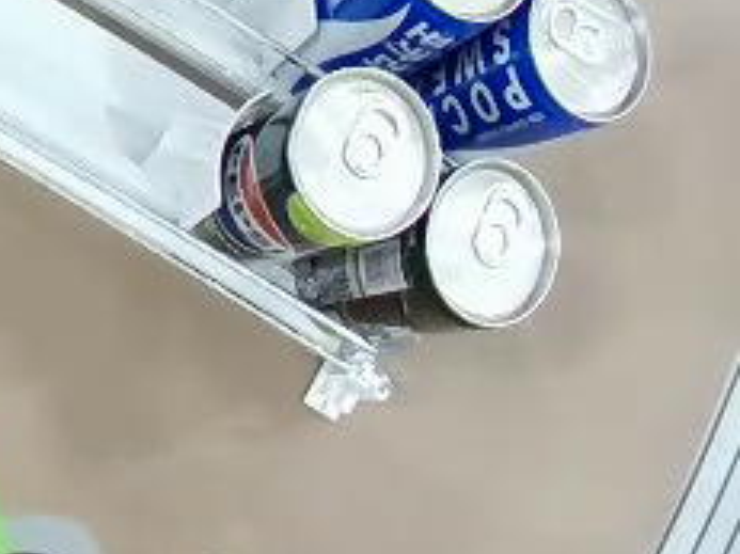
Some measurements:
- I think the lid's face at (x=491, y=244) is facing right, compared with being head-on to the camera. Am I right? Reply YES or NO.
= YES
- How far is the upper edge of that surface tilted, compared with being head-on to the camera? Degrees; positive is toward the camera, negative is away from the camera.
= -3
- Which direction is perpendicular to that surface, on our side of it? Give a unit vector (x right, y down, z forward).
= (0.47, -0.02, -0.88)
